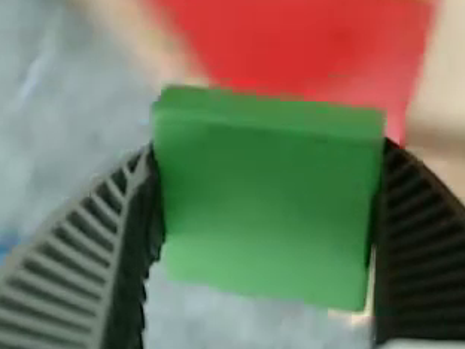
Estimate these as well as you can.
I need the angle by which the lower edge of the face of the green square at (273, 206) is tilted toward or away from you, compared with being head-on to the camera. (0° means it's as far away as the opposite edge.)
38 degrees away from me.
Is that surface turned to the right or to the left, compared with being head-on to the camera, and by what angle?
13 degrees to the left.
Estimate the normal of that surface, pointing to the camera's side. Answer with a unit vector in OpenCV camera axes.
x=-0.23, y=0.57, z=-0.79
